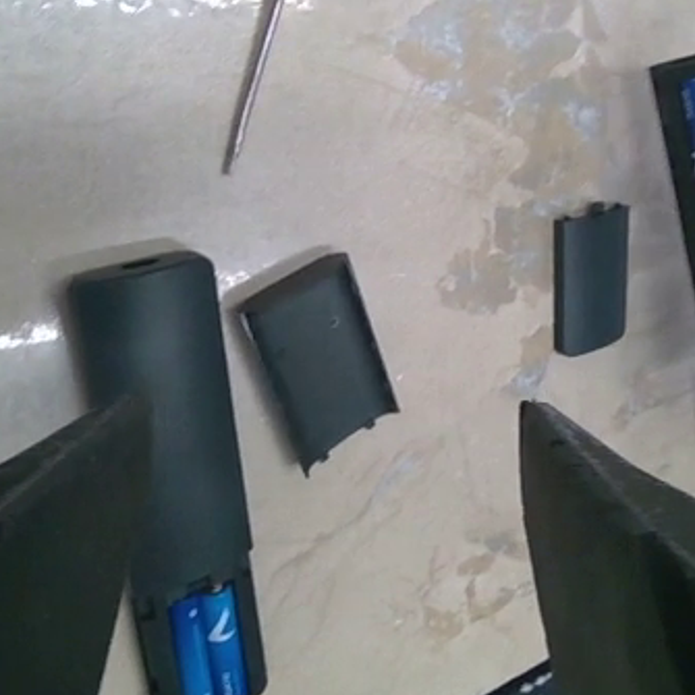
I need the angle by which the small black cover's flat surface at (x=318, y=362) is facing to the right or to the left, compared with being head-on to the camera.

Right by 33°.

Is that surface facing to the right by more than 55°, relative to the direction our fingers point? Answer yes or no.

No.

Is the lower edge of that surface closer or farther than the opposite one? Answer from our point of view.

Farther.

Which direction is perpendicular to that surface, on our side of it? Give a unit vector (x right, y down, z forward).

(0.54, 0.33, -0.78)

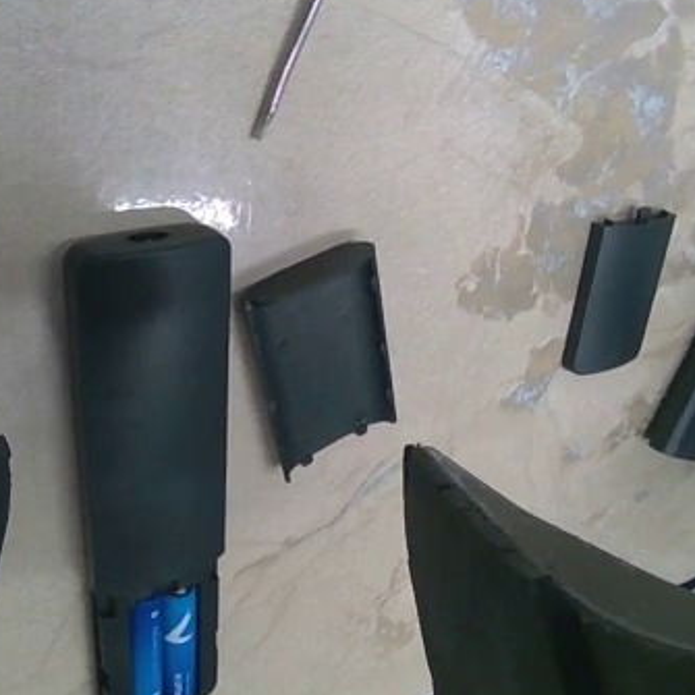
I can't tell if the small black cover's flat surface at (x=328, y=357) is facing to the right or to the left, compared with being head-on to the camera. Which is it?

Right.

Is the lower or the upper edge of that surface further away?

Lower.

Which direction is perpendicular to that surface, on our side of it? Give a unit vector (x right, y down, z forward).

(0.56, 0.45, -0.69)

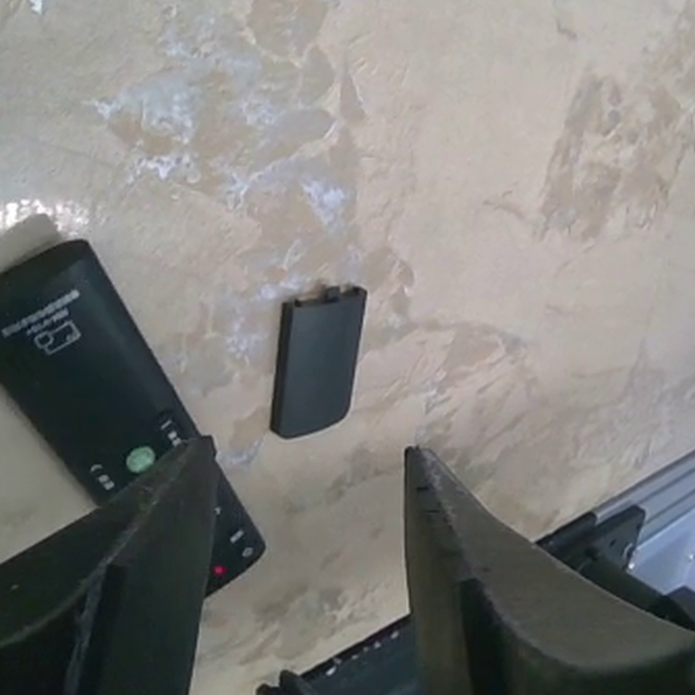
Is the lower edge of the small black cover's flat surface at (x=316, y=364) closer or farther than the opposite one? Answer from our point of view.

Farther.

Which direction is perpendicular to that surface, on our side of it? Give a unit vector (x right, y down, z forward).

(0.65, 0.40, -0.65)

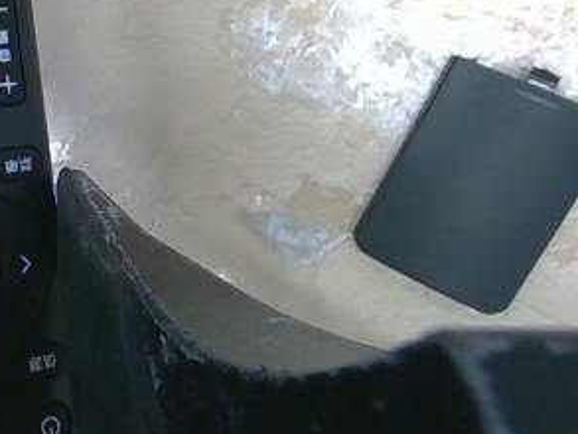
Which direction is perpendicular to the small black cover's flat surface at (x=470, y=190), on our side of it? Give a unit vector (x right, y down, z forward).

(-0.04, 0.17, -0.98)

